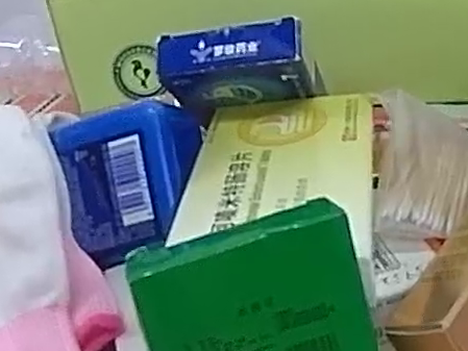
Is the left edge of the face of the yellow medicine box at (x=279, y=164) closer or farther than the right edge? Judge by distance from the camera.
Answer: Farther
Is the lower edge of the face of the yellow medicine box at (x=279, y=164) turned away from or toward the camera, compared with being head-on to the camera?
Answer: Toward the camera
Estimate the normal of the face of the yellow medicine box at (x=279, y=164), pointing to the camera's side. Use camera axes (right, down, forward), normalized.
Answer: x=-0.18, y=-0.86, z=-0.49
